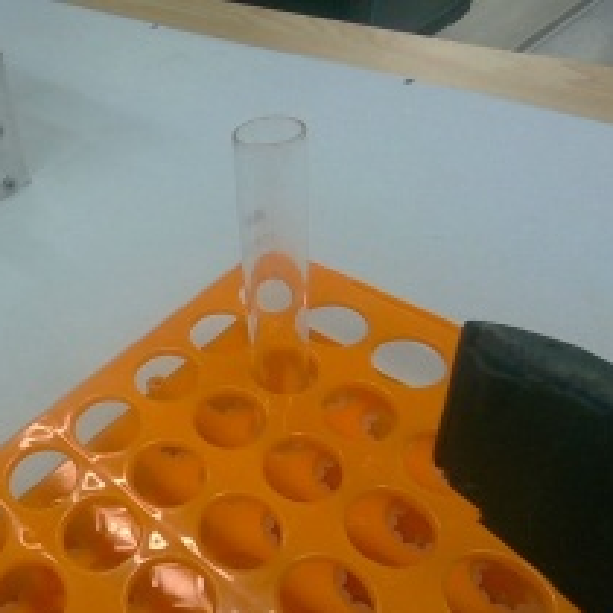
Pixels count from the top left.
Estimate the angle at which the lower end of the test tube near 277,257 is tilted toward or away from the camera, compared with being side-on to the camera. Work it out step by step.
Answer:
Ends: lower 284,392; upper 269,115
Axis, upper to lower (right, down, forward): (0.02, 0.77, 0.64)
Result: 37 degrees away
